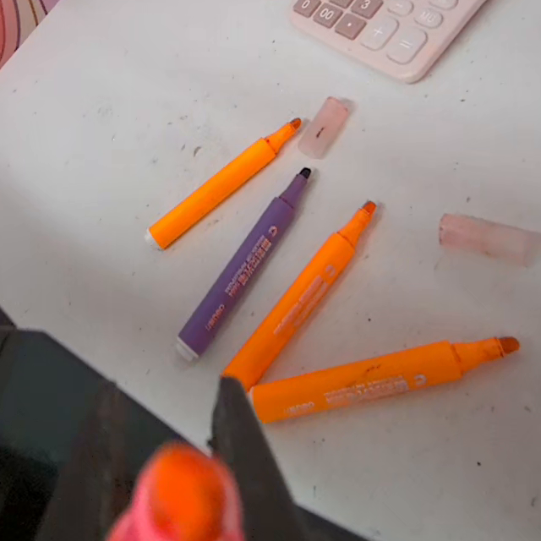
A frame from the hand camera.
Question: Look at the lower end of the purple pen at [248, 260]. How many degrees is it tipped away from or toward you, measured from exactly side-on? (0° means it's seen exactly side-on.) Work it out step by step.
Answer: Ends: lower [183, 356]; upper [309, 168]
Axis, upper to lower (right, down, forward): x=-0.59, y=0.80, z=-0.13
Result: 7° toward me

